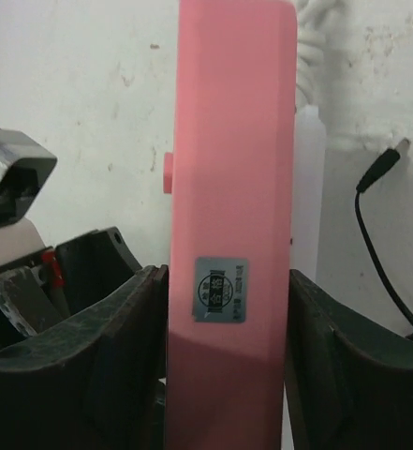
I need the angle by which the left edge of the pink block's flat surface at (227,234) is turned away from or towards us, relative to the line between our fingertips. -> 0 deg.
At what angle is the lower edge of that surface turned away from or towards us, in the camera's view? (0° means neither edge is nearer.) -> 2 deg away from us.
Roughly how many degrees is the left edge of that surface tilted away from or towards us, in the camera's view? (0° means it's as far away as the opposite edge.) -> 0 deg.
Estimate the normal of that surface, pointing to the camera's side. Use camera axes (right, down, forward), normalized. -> (-0.05, 0.01, -1.00)
